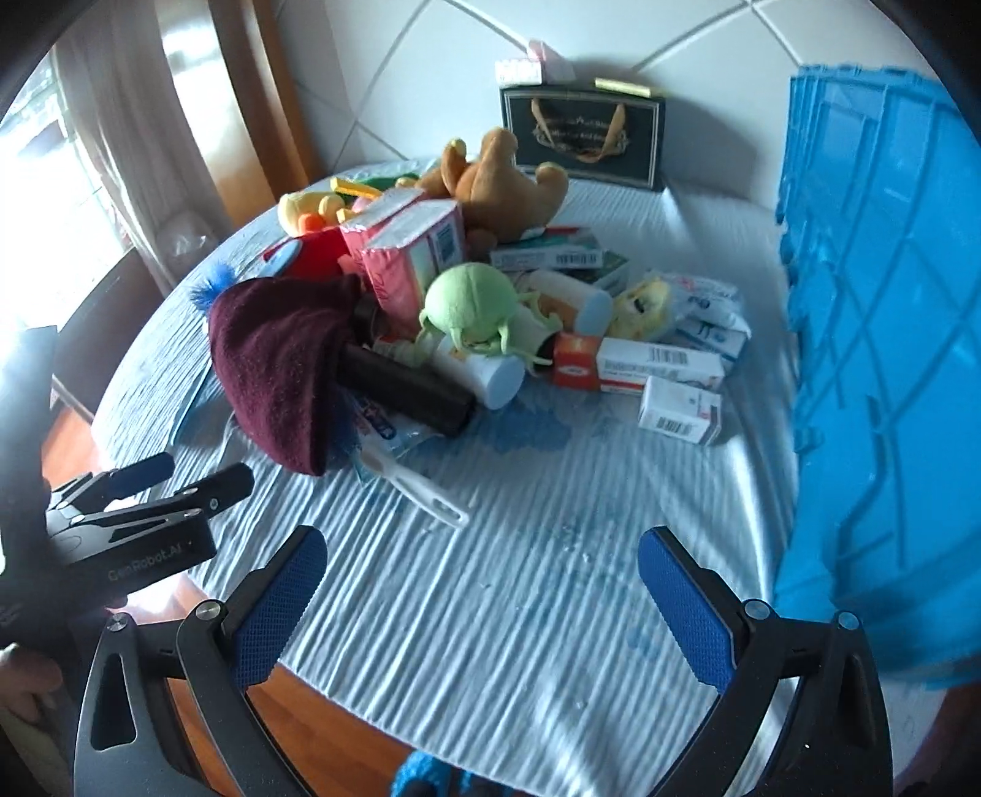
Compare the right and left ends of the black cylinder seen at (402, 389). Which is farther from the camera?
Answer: left
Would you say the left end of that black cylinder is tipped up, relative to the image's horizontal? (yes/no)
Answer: yes
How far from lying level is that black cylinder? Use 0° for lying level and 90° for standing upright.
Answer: 14°
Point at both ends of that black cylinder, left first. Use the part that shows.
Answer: (336, 358) and (468, 420)
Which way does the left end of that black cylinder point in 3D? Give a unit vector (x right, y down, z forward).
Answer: [-0.90, -0.41, 0.13]
